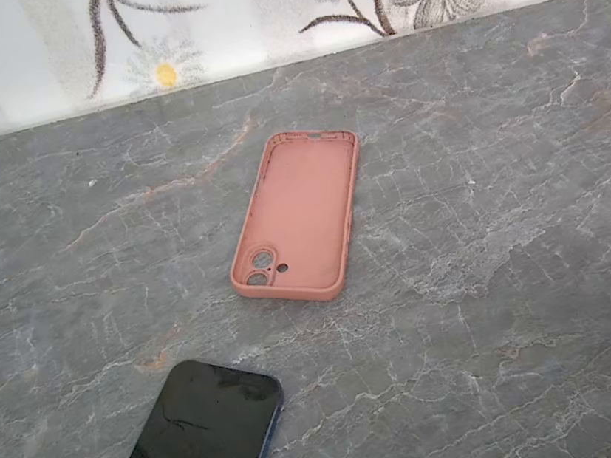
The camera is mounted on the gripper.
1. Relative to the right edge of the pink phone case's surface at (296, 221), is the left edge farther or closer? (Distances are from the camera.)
farther
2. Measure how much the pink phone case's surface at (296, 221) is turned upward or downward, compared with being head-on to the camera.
44° upward
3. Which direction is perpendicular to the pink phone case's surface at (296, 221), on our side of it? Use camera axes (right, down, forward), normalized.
x=-0.19, y=-0.67, z=-0.72
